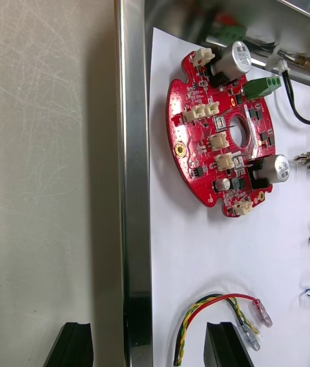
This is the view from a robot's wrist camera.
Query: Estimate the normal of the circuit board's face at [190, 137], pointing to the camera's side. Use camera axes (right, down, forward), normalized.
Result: [0.49, -0.08, -0.87]
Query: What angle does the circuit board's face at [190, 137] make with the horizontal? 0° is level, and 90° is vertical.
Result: 2°
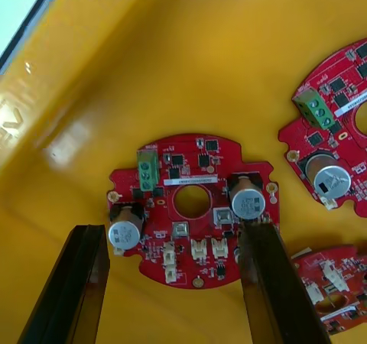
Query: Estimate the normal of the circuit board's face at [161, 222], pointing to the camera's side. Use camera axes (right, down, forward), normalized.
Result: [-0.03, 0.39, -0.92]
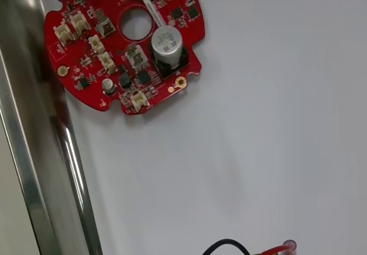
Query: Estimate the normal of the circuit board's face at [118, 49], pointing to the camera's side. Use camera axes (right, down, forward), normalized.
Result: [-0.02, -0.33, -0.94]
